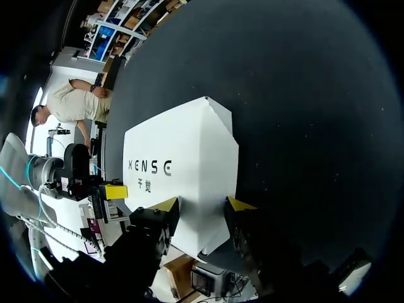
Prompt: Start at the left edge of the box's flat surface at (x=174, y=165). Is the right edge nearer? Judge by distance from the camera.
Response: Yep.

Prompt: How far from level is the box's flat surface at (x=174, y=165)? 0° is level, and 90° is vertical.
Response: 2 degrees.

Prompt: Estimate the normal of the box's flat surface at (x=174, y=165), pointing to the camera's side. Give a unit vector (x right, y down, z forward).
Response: x=-0.65, y=-0.05, z=-0.76

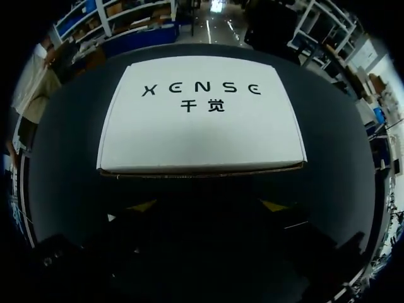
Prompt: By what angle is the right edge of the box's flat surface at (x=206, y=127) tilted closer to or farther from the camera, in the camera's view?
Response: 5 degrees farther.

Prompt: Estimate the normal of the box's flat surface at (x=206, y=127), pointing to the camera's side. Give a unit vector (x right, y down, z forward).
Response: x=0.05, y=-0.28, z=-0.96

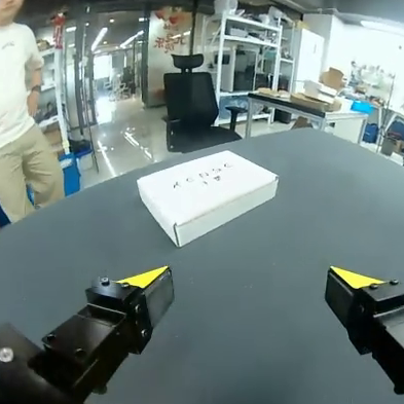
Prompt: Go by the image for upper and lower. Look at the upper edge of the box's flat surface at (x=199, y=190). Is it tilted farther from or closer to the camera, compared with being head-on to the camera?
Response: Farther.

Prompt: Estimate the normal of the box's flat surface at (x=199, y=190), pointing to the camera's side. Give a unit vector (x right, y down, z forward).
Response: x=-0.05, y=-0.81, z=-0.58

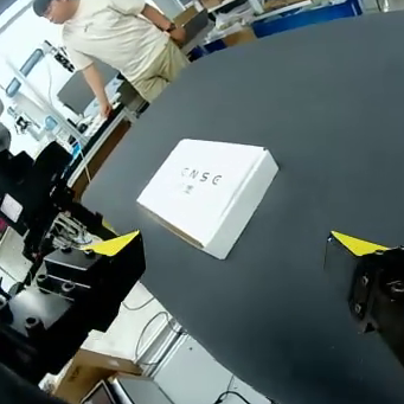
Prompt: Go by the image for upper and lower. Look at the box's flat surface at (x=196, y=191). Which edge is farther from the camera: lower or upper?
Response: Upper.

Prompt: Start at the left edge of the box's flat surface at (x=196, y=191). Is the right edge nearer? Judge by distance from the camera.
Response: Yep.

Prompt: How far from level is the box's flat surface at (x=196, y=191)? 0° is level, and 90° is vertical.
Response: 2 degrees.

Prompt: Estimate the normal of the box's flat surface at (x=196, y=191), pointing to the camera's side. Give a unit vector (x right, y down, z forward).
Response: x=-0.59, y=-0.50, z=-0.64

